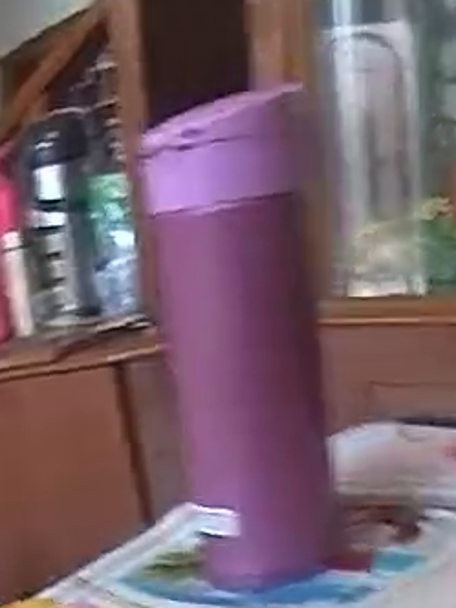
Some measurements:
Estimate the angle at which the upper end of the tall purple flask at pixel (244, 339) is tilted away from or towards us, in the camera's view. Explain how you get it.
Ends: upper (210, 99); lower (285, 584)
Axis, lower to upper (right, down, forward): x=-0.18, y=-0.98, z=-0.08
Result: 7° towards.
